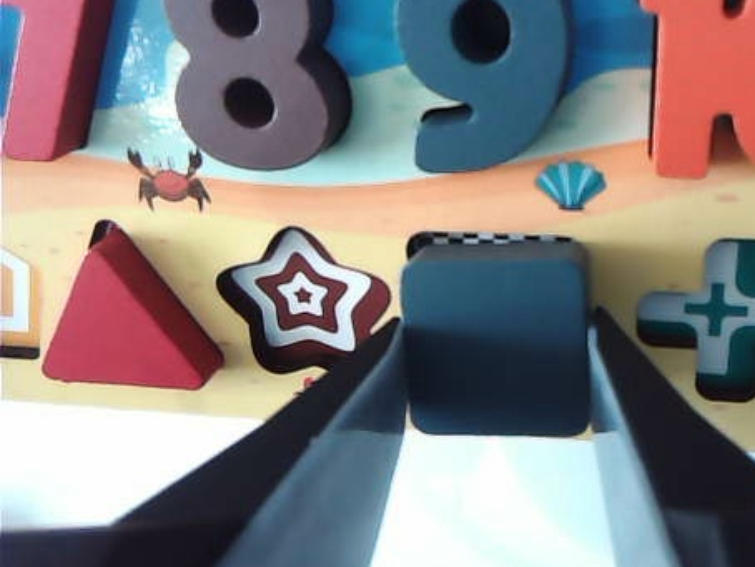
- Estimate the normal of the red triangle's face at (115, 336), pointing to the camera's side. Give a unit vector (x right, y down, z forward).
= [-0.30, 0.45, -0.84]
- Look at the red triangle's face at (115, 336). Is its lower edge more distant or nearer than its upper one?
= more distant
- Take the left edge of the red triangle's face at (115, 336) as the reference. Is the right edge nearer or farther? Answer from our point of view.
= nearer
